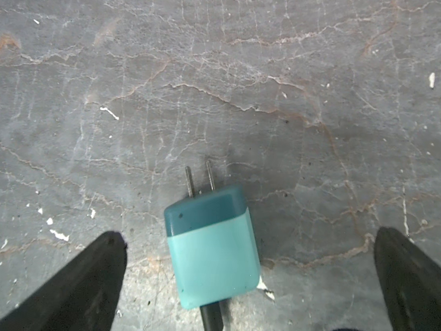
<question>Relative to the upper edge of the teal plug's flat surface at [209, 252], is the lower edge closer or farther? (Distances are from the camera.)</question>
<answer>farther</answer>
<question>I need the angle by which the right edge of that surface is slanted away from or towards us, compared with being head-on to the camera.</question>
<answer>towards us by 12 degrees</answer>
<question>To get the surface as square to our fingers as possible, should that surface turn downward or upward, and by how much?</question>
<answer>turn it downward by 37 degrees</answer>
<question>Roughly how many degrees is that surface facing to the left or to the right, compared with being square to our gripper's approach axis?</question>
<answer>to the left by 5 degrees</answer>
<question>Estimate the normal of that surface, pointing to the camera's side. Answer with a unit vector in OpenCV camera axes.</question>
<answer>x=-0.17, y=0.08, z=-0.98</answer>
